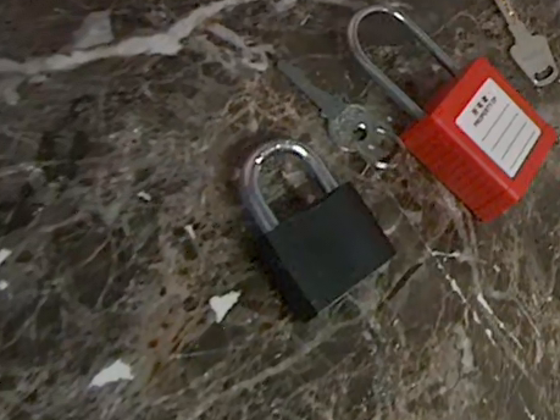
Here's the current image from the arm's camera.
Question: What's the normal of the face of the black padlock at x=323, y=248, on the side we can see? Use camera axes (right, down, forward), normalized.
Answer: (0.46, -0.32, -0.83)

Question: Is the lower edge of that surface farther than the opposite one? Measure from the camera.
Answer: No

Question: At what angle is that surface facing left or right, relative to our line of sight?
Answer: 31 deg right

